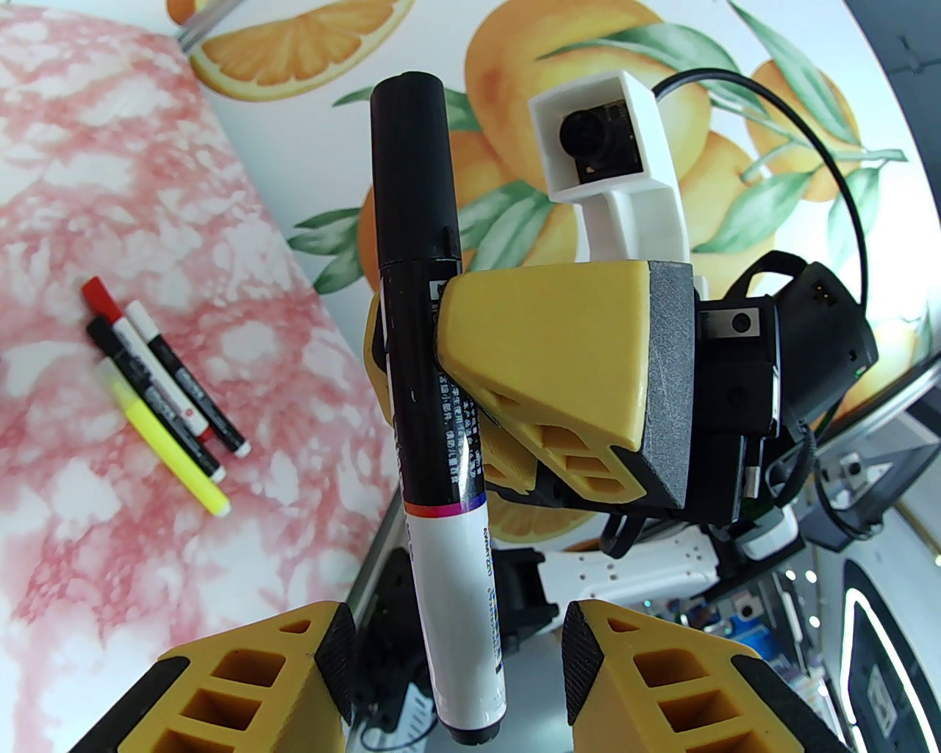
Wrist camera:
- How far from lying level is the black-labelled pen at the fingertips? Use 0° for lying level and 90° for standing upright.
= 21°
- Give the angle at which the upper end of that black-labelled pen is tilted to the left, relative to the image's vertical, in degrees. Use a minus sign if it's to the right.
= 6
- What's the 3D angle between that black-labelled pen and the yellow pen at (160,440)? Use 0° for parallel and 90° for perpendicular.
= 34°
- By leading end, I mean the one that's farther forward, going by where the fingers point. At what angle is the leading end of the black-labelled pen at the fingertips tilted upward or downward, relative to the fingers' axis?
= 66° upward
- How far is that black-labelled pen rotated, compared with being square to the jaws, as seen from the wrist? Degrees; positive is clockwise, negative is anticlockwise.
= -6
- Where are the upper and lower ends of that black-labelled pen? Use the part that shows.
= (403,73) and (472,744)
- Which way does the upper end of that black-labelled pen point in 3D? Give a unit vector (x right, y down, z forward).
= (-0.10, -0.99, -0.05)
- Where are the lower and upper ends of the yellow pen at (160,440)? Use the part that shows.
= (227,514) and (100,363)
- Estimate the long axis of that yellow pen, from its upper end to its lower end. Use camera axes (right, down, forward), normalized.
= (0.53, 0.76, 0.37)
